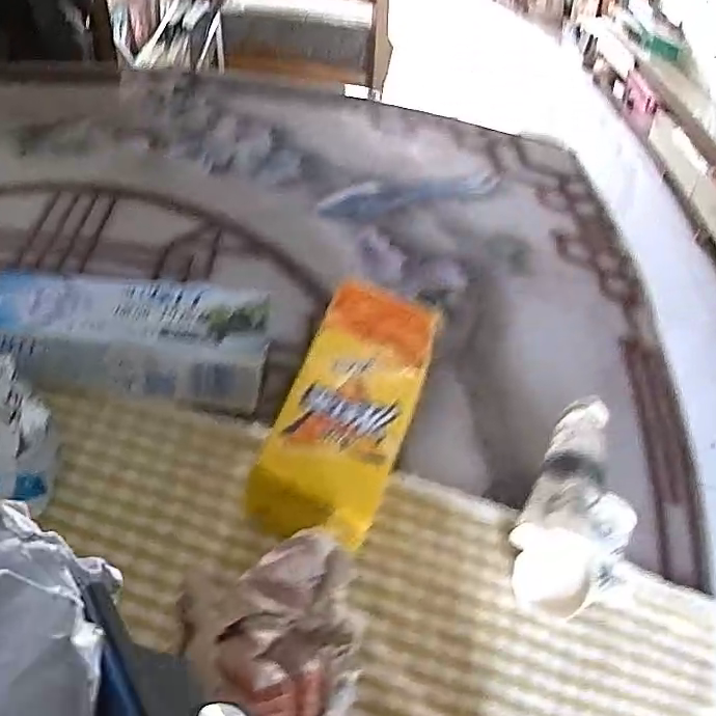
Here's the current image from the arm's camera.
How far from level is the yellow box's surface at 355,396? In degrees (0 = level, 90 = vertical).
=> 1°.
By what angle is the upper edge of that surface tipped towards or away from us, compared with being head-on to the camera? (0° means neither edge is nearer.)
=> 41° away.
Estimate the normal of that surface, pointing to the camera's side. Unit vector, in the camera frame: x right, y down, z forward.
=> [0.22, -0.69, -0.69]
